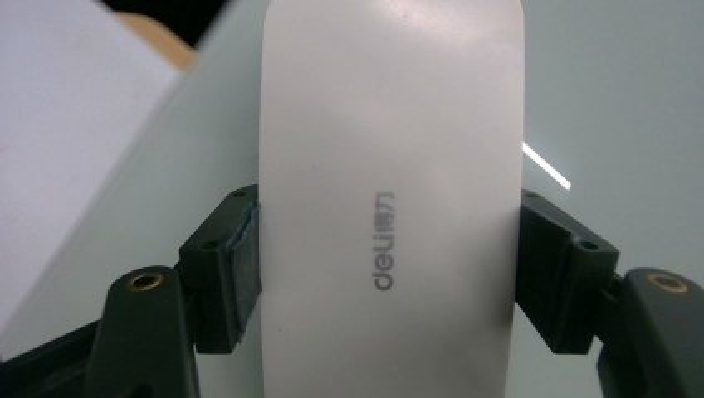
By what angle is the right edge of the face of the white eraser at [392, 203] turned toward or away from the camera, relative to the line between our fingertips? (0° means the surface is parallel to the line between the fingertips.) 2 degrees toward
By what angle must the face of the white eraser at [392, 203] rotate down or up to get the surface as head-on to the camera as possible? turn it 4 degrees up
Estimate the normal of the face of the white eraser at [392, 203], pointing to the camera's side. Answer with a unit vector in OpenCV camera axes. x=-0.03, y=0.05, z=-1.00
